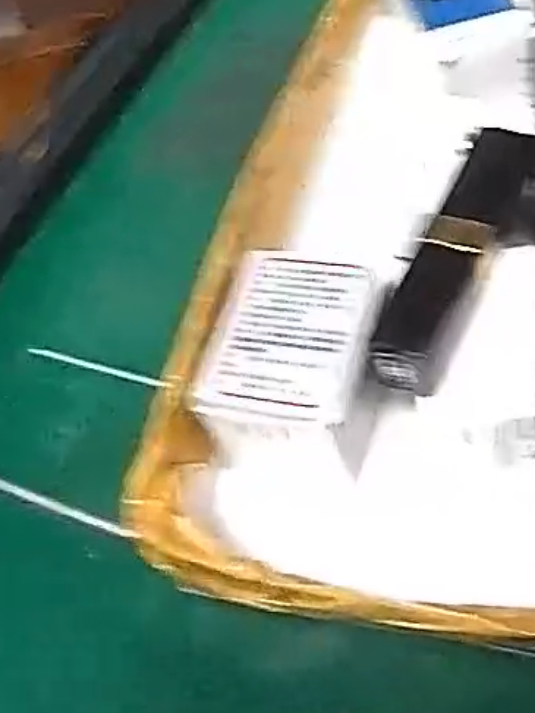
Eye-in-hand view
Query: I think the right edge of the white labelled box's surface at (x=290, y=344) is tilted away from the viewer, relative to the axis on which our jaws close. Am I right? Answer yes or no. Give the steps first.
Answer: Normal (right, down, forward): x=-0.18, y=-0.59, z=-0.79
Line between the fingertips: x=1.00, y=0.01, z=-0.01
Result: no
